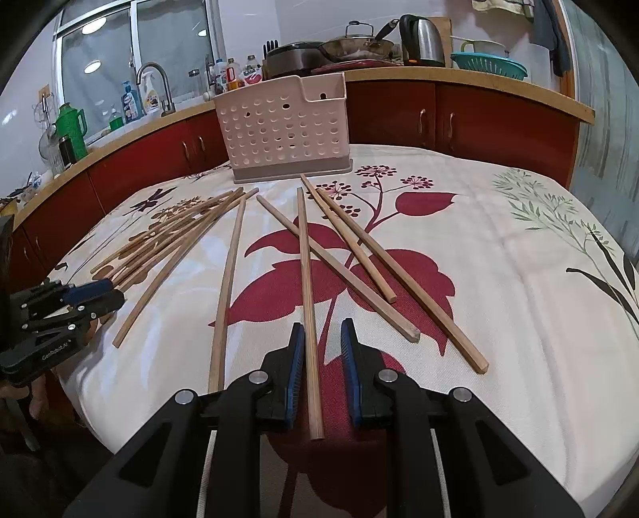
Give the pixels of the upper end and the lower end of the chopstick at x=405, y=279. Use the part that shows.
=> x=316, y=191 and x=486, y=372
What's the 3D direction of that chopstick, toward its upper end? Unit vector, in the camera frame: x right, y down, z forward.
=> [-0.35, -0.54, 0.76]
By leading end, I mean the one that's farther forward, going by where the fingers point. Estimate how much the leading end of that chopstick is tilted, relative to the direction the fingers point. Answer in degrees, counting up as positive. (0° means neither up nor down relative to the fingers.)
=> 23
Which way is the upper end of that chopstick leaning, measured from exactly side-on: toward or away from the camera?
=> Away
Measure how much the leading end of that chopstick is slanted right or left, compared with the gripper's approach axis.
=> Left by 22°
